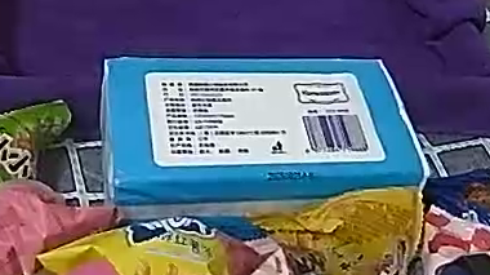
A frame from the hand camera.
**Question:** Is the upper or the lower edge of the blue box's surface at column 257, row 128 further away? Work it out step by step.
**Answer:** Normal (right, down, forward): [0.16, -0.68, -0.71]
Result: The upper edge

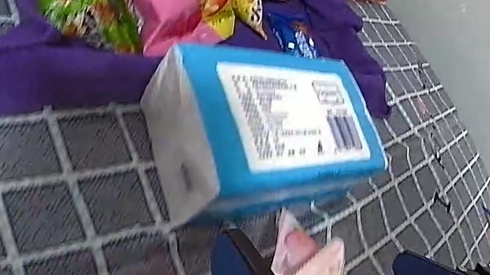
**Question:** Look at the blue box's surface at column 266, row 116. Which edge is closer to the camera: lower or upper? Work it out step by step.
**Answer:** Normal (right, down, forward): [0.57, -0.44, -0.70]
Result: The lower edge

